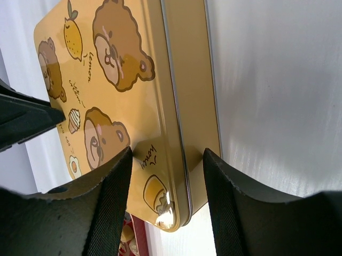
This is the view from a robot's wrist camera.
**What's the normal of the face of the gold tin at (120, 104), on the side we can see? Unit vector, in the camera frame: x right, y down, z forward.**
[-0.66, 0.26, -0.71]

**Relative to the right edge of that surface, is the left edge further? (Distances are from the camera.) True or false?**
True.

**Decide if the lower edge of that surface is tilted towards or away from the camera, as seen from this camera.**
Away from the camera.

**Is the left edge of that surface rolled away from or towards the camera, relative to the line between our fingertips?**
Away from the camera.

